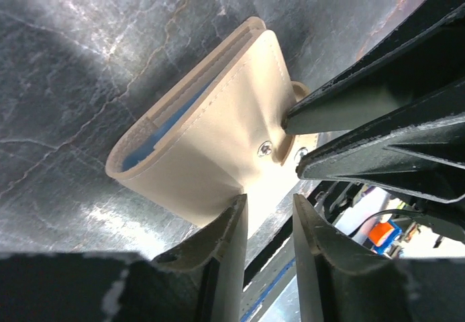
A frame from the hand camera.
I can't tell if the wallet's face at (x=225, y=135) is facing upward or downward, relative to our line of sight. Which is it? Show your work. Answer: Normal (right, down, forward): [0.63, 0.51, -0.59]
Result: down
